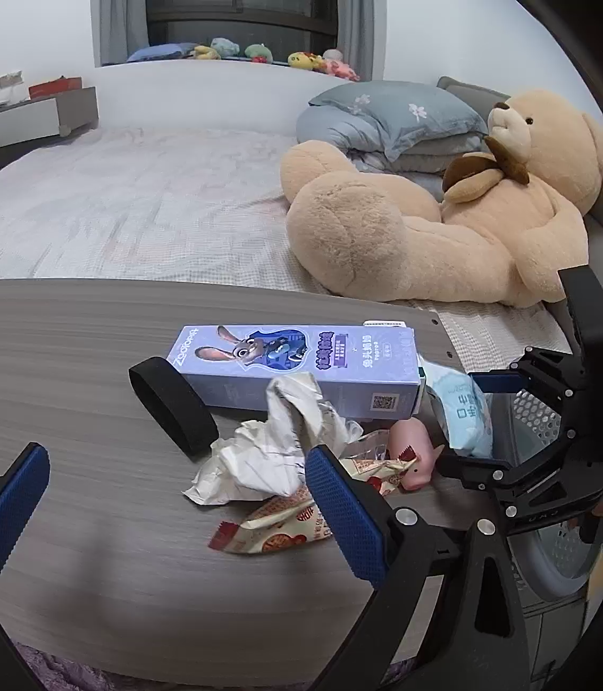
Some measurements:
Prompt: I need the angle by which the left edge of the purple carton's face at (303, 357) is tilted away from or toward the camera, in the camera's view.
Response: away by 7 deg

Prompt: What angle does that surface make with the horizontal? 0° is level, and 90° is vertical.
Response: 20 deg

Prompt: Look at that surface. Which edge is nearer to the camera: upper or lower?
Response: lower

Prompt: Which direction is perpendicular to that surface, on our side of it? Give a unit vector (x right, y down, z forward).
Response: (-0.10, -0.70, -0.70)

